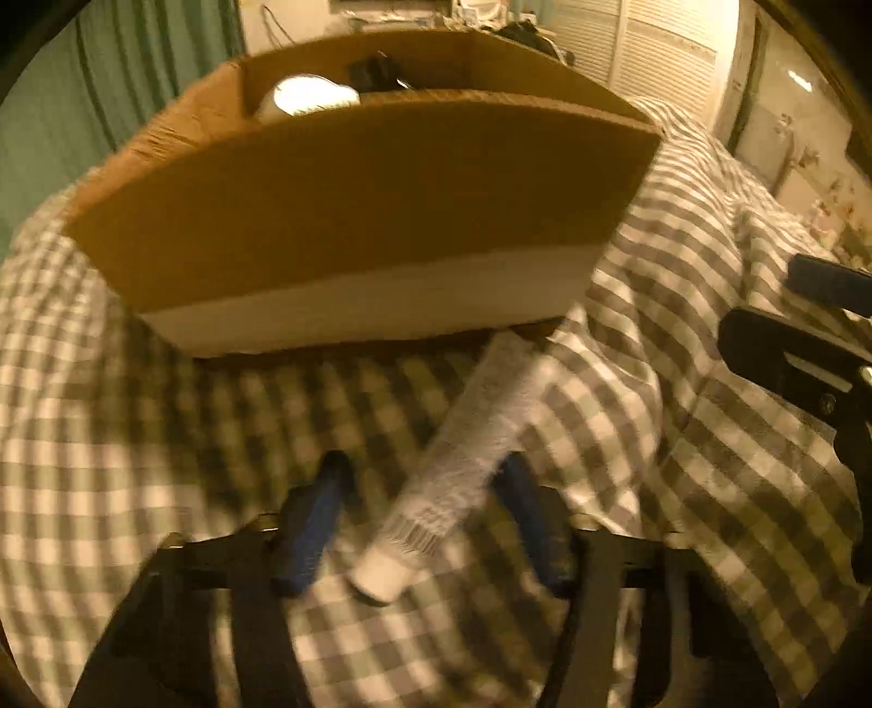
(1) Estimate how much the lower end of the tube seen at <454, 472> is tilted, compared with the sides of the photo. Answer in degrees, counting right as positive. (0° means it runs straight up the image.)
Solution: -32
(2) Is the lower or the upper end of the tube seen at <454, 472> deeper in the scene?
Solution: Upper.
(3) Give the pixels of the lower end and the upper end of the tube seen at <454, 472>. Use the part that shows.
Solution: <368, 597> and <530, 341>
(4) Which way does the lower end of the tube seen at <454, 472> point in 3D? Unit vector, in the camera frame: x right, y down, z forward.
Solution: (-0.53, 0.74, -0.41)
